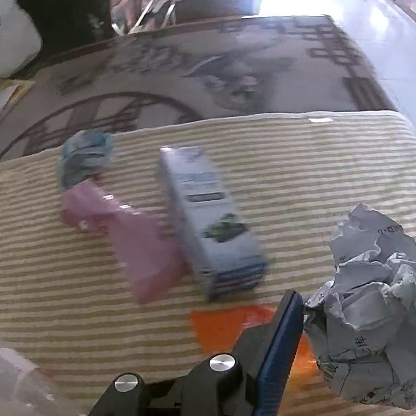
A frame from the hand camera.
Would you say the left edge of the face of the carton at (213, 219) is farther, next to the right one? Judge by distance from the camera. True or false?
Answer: False.
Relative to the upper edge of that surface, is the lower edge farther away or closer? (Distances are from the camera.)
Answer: Closer.
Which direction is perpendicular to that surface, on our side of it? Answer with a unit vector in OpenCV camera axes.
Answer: [0.23, -0.71, -0.67]
